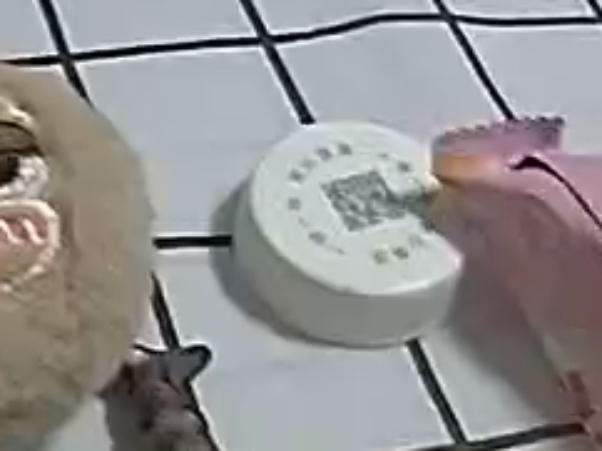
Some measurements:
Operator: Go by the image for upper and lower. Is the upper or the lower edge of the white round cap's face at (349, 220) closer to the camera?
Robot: the lower edge
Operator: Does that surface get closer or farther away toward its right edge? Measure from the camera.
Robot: farther away
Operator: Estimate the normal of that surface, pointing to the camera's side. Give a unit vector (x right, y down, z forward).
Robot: (0.16, -0.65, -0.74)
